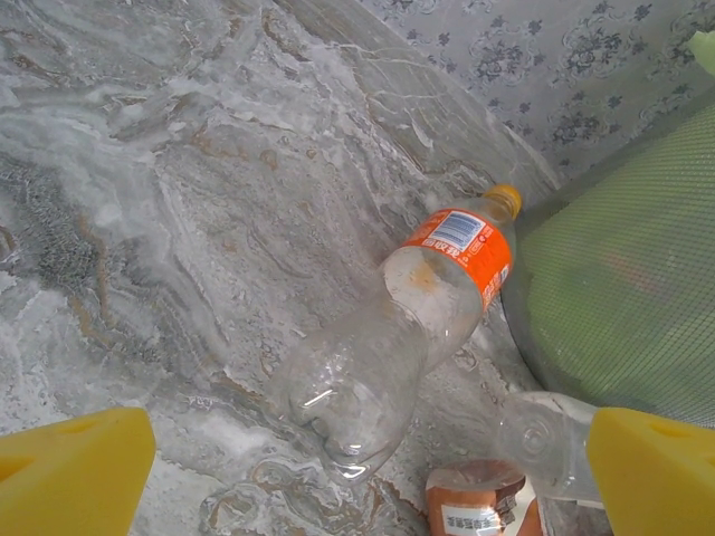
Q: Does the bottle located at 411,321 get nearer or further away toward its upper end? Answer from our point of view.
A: Further away.
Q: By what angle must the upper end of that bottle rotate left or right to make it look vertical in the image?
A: Turn it left by 38°.
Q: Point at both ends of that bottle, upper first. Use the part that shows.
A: 513,188 and 306,455
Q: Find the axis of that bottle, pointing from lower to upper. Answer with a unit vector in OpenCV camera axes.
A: (0.58, -0.59, 0.56)
